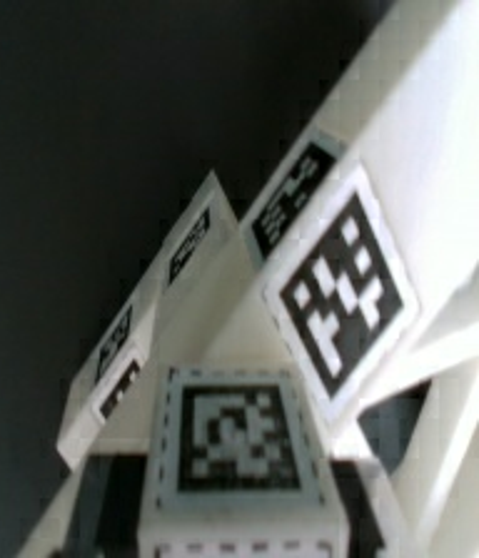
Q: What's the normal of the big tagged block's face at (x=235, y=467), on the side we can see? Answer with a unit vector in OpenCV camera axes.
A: [0.02, -0.95, -0.31]
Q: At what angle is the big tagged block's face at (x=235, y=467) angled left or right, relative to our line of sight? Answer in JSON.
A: {"direction": "right", "degrees": 3}
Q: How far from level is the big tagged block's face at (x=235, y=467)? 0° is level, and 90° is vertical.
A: 90°
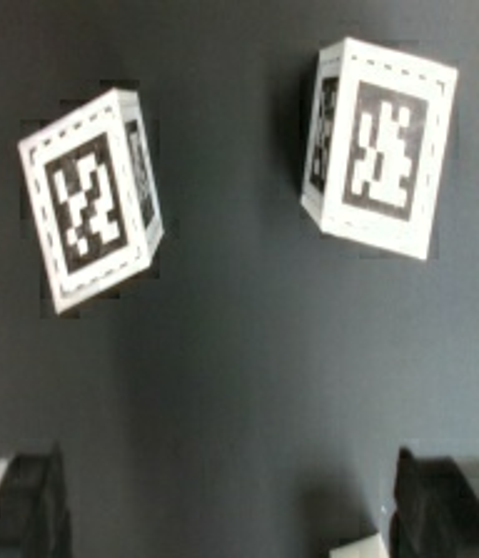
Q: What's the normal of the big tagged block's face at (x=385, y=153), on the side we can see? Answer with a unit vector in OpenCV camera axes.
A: [0.04, 0.24, -0.97]
